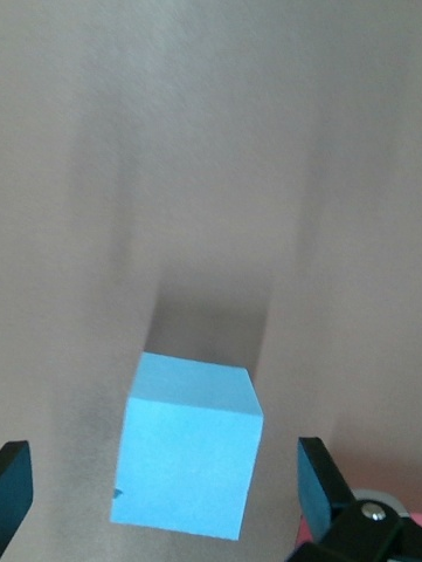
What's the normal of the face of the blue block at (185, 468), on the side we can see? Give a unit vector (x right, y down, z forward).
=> (0.06, 0.16, -0.98)
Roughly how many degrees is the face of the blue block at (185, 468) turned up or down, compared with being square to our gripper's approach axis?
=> Down by 3°.
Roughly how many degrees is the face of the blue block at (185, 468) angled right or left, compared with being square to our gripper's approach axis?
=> Right by 1°.
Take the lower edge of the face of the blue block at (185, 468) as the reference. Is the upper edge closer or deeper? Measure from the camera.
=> Closer.
